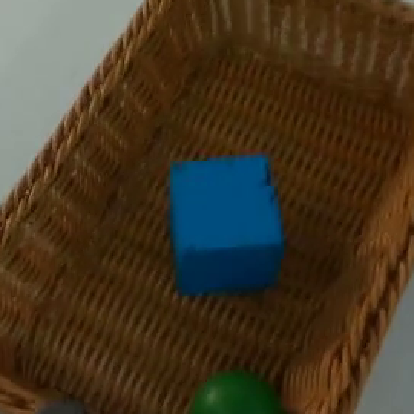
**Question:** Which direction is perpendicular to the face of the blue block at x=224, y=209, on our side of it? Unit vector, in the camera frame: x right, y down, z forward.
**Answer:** (0.03, -0.50, -0.86)

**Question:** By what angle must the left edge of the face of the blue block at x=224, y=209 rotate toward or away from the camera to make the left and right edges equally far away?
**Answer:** turn it 3° away from the camera

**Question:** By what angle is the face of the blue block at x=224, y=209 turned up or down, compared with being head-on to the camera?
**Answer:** 30° up

